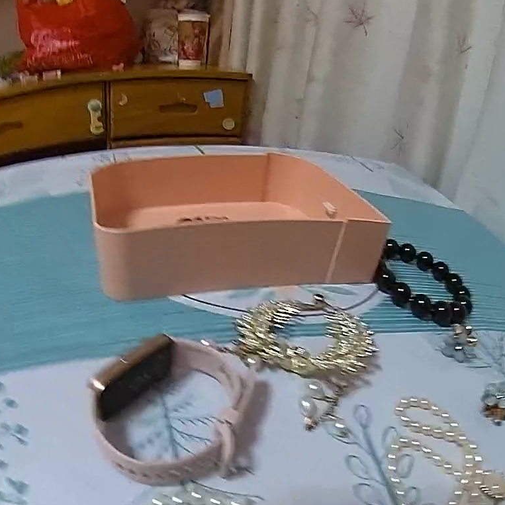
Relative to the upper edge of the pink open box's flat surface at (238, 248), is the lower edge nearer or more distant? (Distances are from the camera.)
More distant.
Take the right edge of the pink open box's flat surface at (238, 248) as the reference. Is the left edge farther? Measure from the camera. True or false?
False.
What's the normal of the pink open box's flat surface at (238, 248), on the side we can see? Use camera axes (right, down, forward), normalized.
[0.33, 0.51, -0.79]
